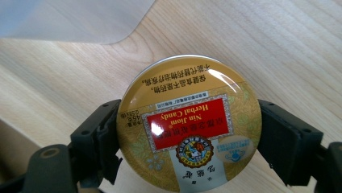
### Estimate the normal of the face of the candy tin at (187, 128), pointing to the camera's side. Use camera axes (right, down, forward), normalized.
(0.01, 0.14, -0.99)

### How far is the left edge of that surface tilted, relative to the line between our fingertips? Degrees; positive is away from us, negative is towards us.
0

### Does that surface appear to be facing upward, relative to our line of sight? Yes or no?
No.

